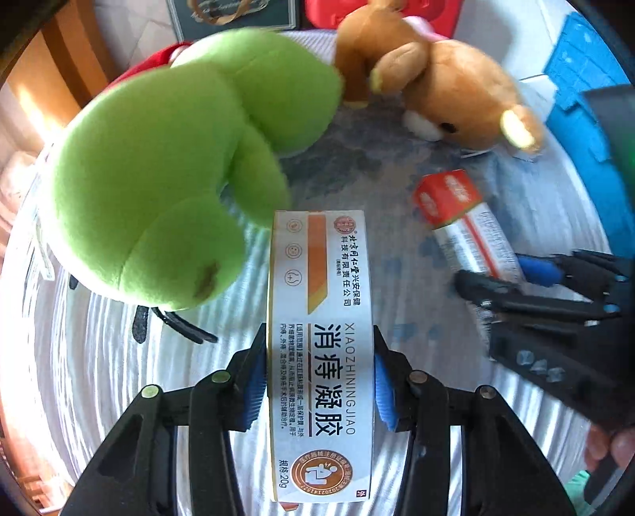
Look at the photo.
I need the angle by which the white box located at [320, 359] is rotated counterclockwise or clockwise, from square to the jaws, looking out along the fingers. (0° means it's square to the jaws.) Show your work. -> Ends: upper [315, 210]; lower [324, 503]
Axis, lower to upper (right, down, forward): (-0.03, -0.93, 0.37)
Fingers: (-0.01, -0.22, 0.98)
Result: counterclockwise by 2 deg
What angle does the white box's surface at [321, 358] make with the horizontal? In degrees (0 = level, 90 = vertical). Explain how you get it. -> Normal (right, down, forward): (0.01, -0.36, -0.93)
Up: (0.02, -0.37, -0.93)
Result: 1 deg
